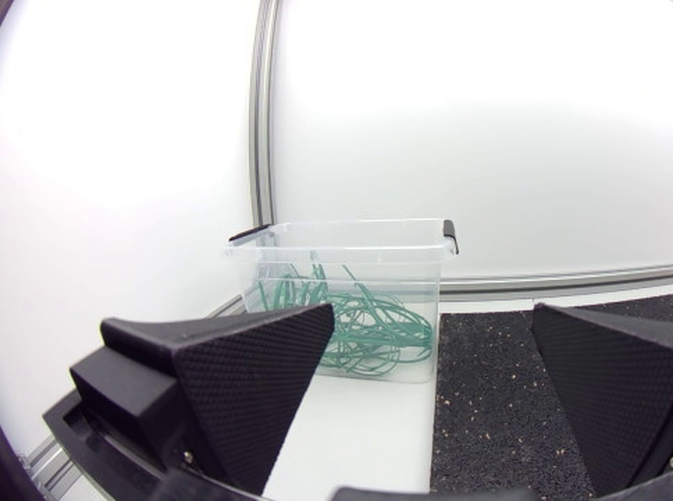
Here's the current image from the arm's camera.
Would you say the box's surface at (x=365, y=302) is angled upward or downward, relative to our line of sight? down
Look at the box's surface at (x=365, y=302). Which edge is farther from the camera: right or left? left
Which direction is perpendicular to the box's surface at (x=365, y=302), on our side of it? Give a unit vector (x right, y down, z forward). x=-0.34, y=0.31, z=-0.89
